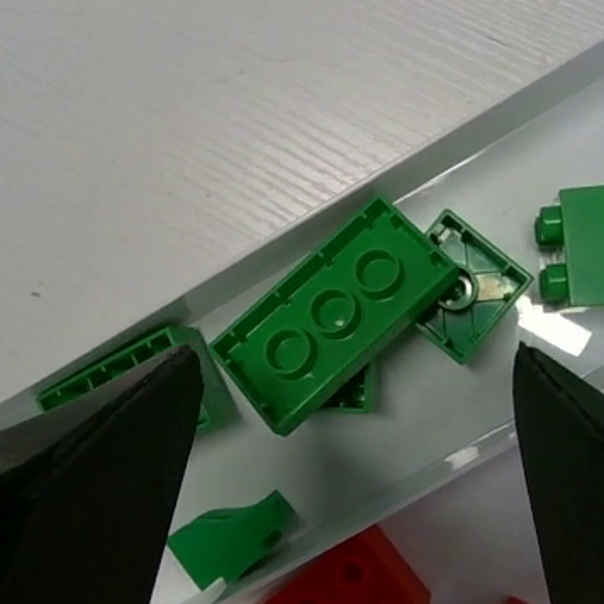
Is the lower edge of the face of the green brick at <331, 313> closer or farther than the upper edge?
closer
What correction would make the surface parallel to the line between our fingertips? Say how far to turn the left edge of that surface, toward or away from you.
turn it toward me by 9 deg
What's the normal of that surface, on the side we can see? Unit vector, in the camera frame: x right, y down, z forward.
(-0.28, -0.23, -0.93)
